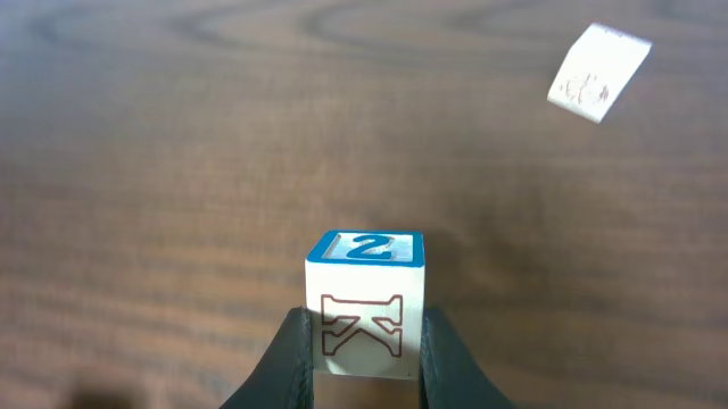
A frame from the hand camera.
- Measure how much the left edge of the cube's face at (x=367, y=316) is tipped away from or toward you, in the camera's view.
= away by 6°
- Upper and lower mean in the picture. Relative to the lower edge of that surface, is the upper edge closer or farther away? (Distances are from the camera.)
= closer
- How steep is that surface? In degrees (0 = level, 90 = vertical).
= 40°
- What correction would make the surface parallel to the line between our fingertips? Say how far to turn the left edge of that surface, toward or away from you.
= turn it toward me by 6°
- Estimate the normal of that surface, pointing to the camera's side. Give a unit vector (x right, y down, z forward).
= (-0.11, 0.13, -0.99)
